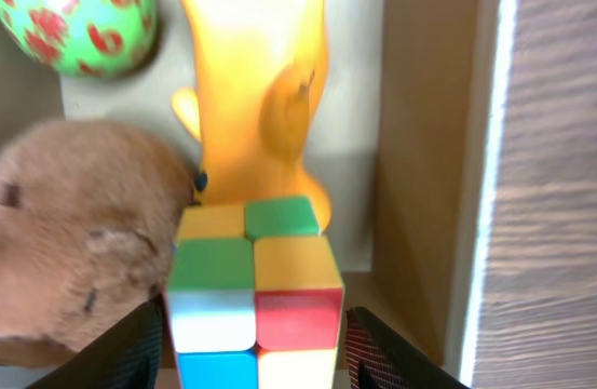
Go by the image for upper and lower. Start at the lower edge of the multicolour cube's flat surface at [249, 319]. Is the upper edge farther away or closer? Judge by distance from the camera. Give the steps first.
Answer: Normal (right, down, forward): [0.11, 0.33, -0.94]
Result: closer
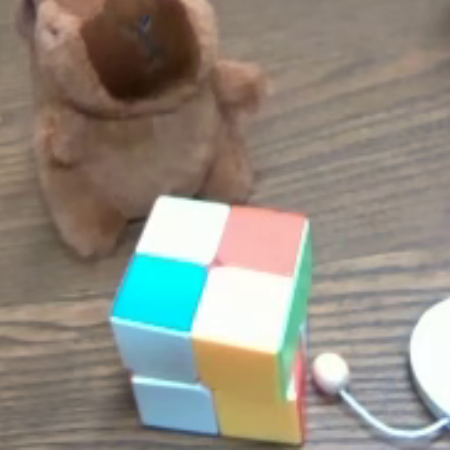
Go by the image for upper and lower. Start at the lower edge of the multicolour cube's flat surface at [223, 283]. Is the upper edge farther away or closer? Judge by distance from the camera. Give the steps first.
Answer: Normal (right, down, forward): [-0.08, -0.68, -0.73]
Result: farther away
